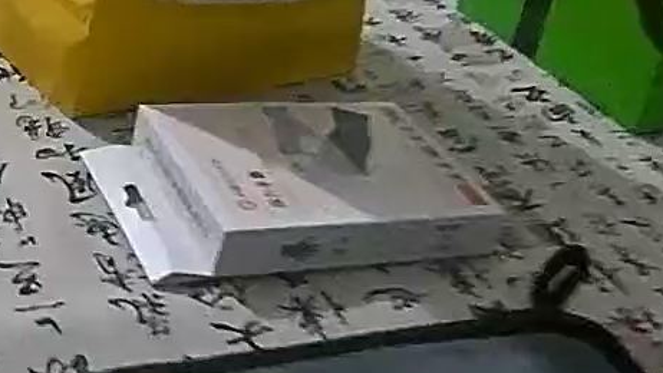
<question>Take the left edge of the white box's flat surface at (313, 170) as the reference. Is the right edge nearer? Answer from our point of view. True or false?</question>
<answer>False</answer>
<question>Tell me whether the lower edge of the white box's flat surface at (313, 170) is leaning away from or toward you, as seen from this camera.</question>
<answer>Toward</answer>
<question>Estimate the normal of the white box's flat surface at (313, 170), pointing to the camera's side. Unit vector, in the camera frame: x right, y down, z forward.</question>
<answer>[0.24, -0.84, -0.48]</answer>
